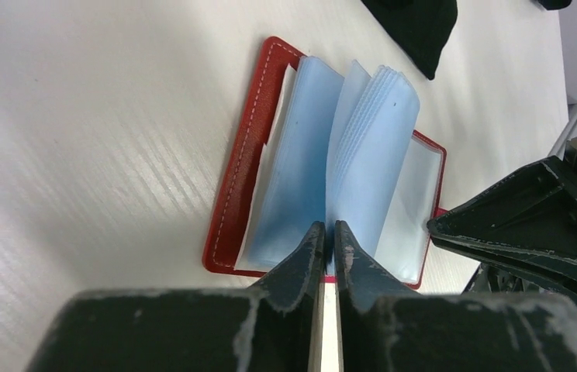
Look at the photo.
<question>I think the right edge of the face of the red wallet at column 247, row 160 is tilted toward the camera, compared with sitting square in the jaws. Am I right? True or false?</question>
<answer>False.</answer>
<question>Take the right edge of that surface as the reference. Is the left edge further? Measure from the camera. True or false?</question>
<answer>False.</answer>
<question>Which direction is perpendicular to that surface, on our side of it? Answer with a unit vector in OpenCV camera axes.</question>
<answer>(0.41, 0.01, -0.91)</answer>
